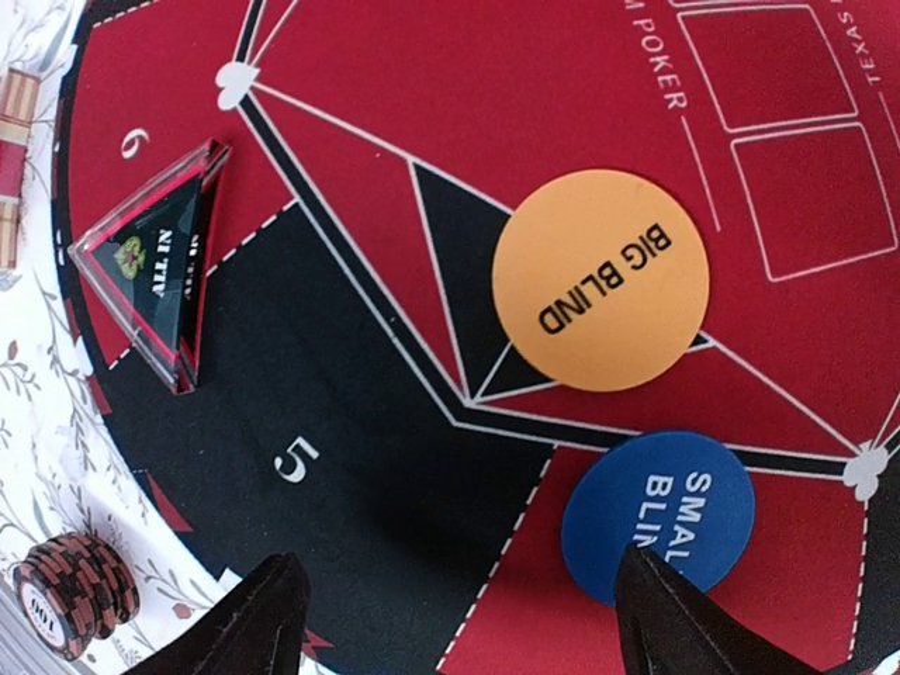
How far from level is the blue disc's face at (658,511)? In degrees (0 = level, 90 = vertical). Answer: 0°
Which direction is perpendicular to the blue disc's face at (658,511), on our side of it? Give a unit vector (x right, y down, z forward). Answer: x=-0.19, y=0.06, z=-0.98
